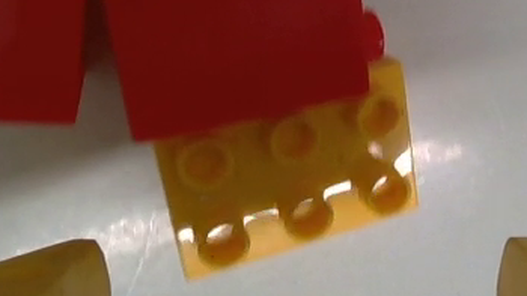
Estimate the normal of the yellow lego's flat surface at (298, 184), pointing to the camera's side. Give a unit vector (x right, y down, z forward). x=0.25, y=0.40, z=-0.88
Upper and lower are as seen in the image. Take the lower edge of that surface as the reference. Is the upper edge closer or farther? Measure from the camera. closer
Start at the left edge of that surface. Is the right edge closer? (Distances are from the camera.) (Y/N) N
